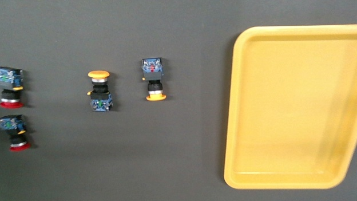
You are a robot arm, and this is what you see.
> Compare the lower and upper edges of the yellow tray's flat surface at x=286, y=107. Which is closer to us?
Upper
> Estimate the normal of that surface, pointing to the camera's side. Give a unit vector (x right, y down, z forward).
(-0.02, 0.26, -0.97)
